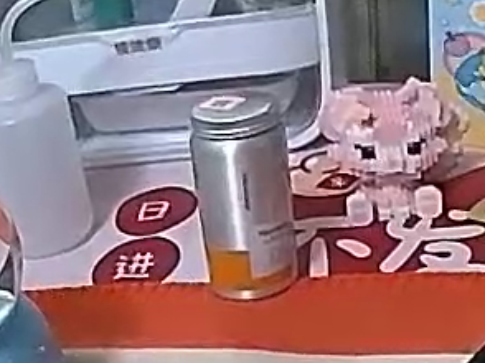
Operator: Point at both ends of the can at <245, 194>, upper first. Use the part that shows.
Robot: <237, 90> and <254, 298>
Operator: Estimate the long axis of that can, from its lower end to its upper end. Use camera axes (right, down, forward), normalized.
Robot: x=-0.09, y=-0.93, z=-0.36
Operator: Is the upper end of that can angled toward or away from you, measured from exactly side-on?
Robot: toward
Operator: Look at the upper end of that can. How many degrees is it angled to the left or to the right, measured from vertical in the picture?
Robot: 5° left
